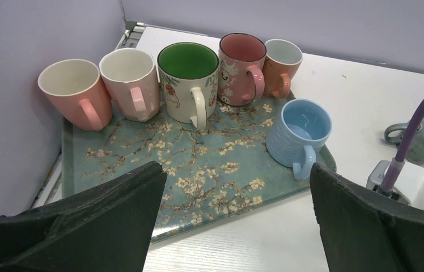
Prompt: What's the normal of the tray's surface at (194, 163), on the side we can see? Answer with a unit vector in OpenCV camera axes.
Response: [0.05, -0.55, -0.83]

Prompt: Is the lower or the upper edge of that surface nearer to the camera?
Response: Lower

